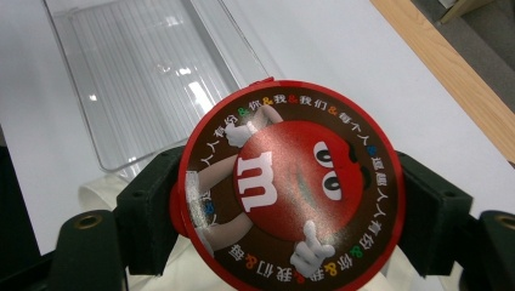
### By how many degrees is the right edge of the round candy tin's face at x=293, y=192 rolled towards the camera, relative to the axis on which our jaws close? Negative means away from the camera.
-1

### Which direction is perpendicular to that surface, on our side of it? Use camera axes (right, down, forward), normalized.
(0.04, -0.26, -0.96)

